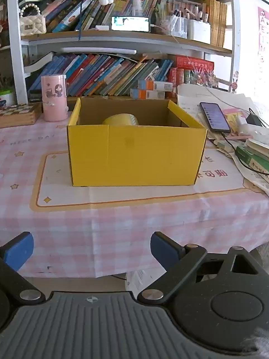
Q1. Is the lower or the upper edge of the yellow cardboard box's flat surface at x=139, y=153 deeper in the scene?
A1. Lower

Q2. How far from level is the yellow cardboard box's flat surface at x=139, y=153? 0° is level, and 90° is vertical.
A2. 90 degrees

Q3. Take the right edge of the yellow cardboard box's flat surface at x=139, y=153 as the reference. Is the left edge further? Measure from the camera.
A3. No

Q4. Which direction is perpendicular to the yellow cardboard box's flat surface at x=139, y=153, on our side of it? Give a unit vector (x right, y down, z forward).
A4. x=0.15, y=0.58, z=-0.80

